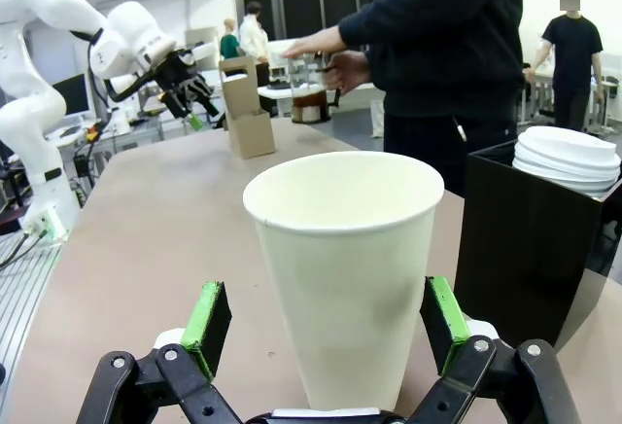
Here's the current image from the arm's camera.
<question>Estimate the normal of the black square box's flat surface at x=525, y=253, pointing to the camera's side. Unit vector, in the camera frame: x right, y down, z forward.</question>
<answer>(-0.88, 0.29, -0.37)</answer>
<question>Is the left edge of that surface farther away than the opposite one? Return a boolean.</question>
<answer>True</answer>
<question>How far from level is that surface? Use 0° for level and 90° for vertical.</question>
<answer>90°</answer>
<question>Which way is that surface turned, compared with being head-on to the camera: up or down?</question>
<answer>Down</answer>
